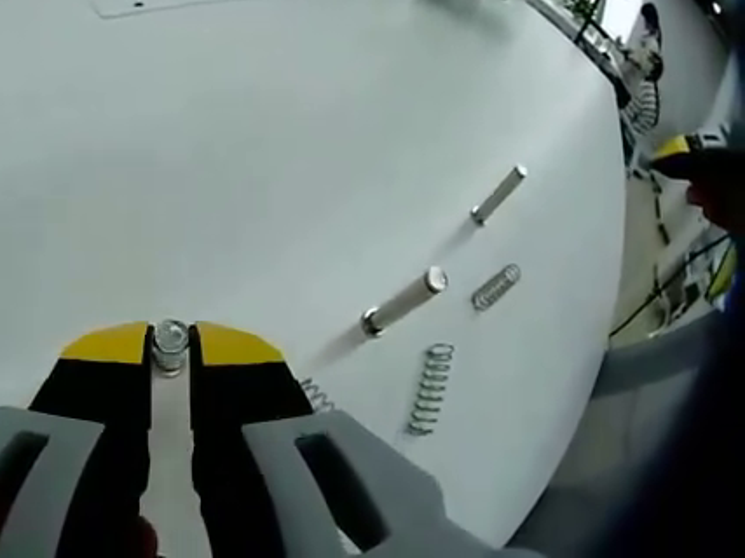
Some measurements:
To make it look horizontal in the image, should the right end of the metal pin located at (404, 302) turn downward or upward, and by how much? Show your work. Ends: right (445, 272); left (363, 329)
Result: turn it down by 34 degrees
